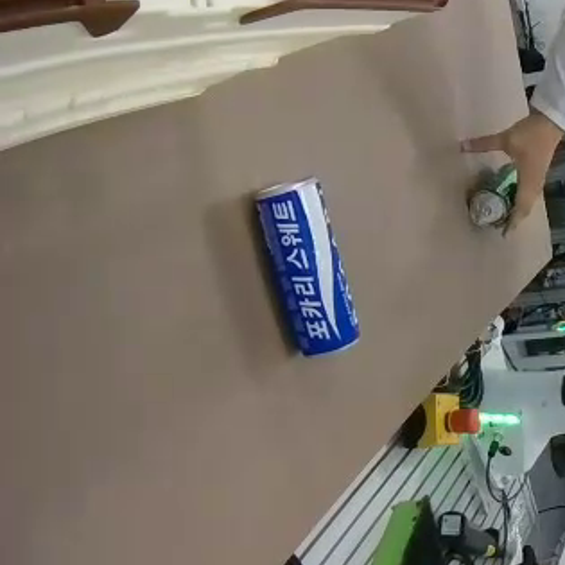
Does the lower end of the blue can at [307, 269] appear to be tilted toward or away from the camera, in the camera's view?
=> away
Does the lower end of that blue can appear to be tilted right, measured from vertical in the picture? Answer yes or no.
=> yes
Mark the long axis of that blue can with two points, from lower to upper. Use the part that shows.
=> [333, 353] and [283, 184]
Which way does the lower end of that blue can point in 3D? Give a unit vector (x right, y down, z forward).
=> [0.30, 0.93, 0.20]
